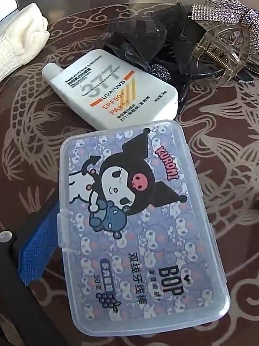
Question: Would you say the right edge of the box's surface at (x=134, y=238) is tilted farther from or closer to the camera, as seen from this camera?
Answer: Closer

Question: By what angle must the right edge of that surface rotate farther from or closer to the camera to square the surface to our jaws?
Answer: 0 degrees

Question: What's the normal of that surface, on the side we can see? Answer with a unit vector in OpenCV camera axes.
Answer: x=-0.15, y=-0.38, z=-0.91

